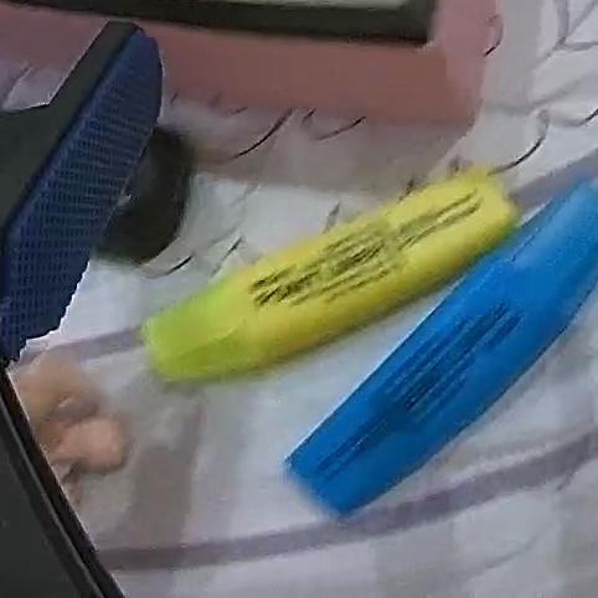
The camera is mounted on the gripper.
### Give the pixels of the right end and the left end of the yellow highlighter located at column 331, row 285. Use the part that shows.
column 506, row 193 and column 150, row 361

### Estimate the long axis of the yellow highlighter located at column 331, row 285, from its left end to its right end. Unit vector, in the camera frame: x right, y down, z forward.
(0.87, -0.44, -0.23)

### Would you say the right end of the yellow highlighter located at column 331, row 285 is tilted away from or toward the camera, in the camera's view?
Toward

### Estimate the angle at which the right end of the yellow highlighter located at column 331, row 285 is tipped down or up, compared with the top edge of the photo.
25 degrees up

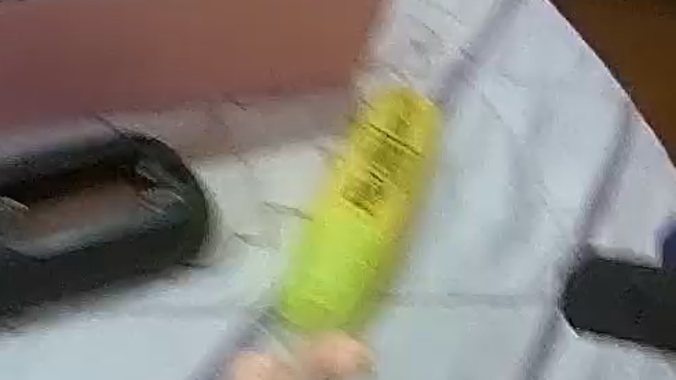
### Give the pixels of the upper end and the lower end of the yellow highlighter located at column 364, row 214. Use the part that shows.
column 412, row 89 and column 310, row 338

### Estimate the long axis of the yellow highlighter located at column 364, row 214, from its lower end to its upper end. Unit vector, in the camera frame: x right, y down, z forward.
(0.29, -0.60, 0.74)

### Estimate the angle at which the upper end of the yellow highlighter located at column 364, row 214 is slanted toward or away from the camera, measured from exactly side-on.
49 degrees away

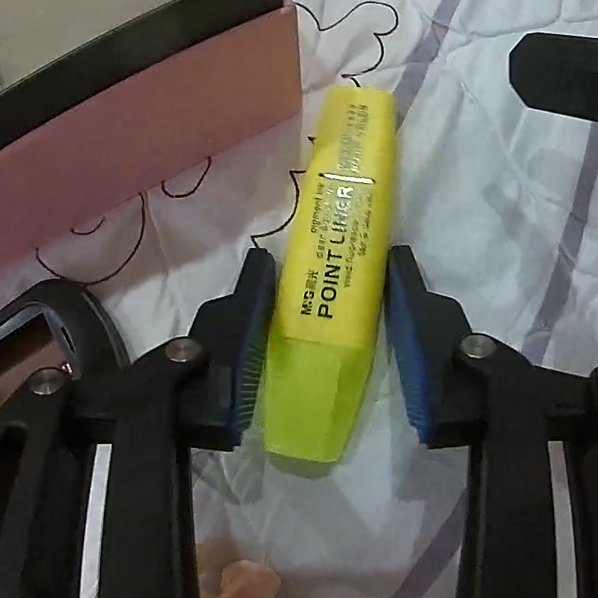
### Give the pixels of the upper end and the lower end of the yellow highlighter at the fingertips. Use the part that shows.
column 360, row 87 and column 300, row 458

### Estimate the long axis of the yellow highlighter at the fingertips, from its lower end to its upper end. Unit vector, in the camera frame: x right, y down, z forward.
(0.18, -0.97, 0.16)

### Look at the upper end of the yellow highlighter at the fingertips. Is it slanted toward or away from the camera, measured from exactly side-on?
Away

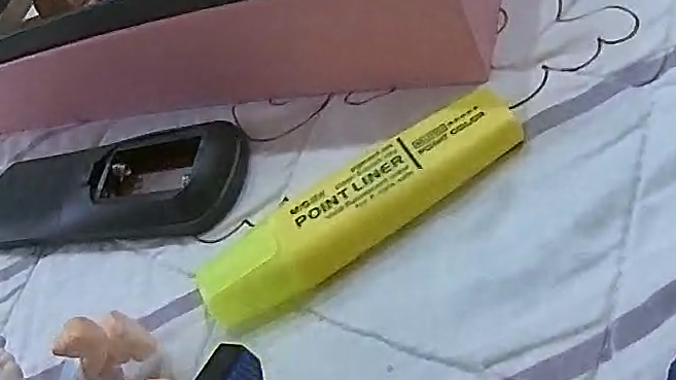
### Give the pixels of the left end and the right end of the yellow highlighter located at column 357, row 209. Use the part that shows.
column 207, row 315 and column 509, row 105

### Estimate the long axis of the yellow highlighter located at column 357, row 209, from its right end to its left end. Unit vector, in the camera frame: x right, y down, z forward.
(-0.82, 0.57, 0.04)

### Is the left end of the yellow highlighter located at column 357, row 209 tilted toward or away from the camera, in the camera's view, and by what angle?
2 degrees away

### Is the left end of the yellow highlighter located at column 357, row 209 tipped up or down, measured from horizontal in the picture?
Down

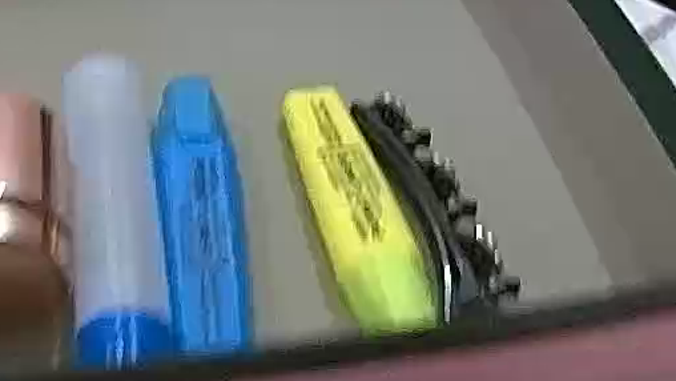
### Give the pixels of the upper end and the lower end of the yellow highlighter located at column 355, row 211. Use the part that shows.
column 304, row 85 and column 404, row 338

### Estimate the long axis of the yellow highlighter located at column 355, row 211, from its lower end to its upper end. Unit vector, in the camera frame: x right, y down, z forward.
(-0.29, -0.74, 0.60)

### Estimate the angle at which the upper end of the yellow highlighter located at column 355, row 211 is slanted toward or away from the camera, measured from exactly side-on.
37 degrees away

